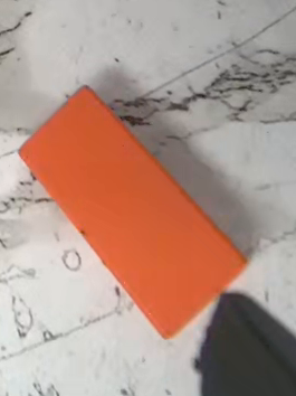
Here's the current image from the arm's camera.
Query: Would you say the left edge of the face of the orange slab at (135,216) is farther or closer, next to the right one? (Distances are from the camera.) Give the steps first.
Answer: Normal (right, down, forward): x=-0.17, y=-0.08, z=-0.98
Result: farther
